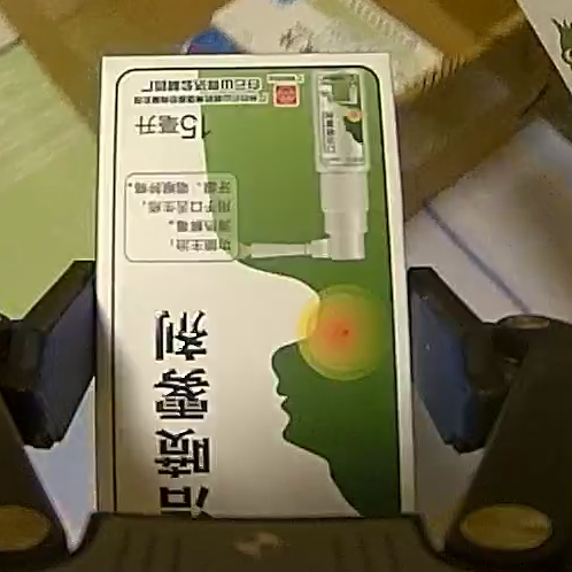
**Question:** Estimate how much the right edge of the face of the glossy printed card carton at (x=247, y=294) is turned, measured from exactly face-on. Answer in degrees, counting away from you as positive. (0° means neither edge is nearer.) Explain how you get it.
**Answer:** Normal (right, down, forward): x=0.06, y=-0.12, z=-0.99
Result: 1

